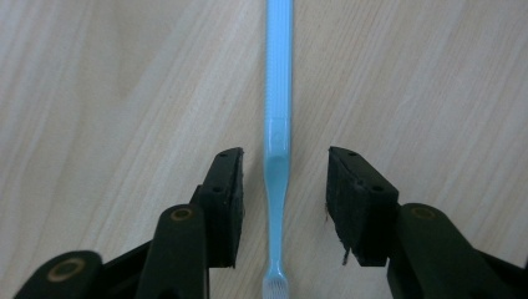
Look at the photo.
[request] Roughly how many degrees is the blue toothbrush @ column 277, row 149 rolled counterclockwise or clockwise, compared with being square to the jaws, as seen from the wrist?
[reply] CW by 1°
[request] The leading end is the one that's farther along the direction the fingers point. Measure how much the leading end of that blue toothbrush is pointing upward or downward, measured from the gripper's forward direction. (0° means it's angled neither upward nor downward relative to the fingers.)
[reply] up by 73°
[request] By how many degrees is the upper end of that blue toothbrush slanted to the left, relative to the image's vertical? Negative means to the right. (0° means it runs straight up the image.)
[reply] -2
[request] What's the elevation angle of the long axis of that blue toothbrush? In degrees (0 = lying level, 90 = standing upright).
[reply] 2°
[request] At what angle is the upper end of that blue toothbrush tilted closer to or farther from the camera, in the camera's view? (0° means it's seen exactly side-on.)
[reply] closer by 2°
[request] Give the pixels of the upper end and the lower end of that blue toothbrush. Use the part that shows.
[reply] column 281, row 0 and column 273, row 298
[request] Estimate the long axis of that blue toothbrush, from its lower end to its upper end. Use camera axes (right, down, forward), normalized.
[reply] x=0.02, y=-1.00, z=-0.03
